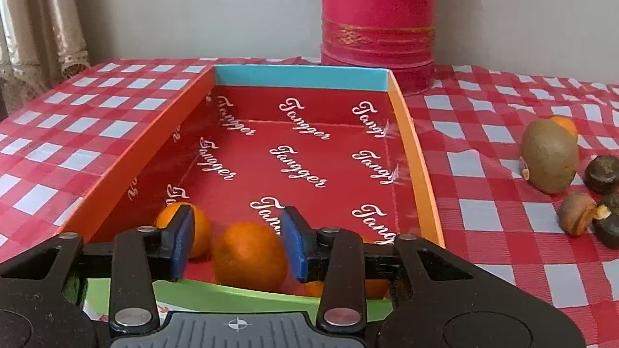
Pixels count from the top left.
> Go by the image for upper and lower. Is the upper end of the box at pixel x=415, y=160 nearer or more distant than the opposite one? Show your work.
Ends: upper x=388, y=72; lower x=434, y=250
Axis, lower to upper (right, down, forward): (0.10, -0.59, 0.80)
Result: more distant
